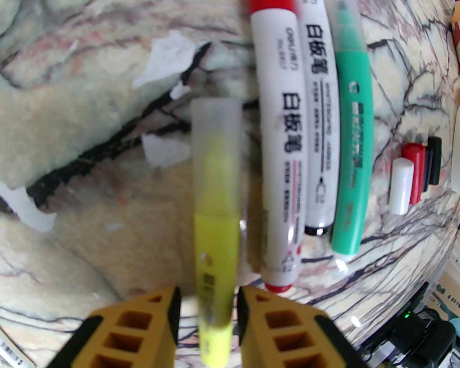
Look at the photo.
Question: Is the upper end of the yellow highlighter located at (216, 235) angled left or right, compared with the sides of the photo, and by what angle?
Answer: 1 deg right

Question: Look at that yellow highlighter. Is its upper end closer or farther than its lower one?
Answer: Closer

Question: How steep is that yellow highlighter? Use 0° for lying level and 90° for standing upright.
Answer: 2 deg

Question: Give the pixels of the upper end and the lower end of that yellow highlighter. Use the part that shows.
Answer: (217, 97) and (213, 367)

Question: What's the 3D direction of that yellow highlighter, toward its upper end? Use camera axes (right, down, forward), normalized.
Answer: x=0.02, y=-0.97, z=-0.26

